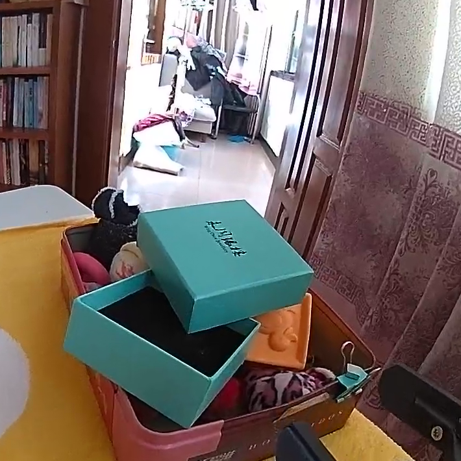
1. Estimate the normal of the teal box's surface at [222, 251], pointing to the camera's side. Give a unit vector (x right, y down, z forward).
[0.20, -0.80, -0.57]
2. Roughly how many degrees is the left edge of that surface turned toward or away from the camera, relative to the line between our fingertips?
0 degrees.
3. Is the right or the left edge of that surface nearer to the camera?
Left.
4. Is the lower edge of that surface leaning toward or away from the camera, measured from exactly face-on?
Toward.
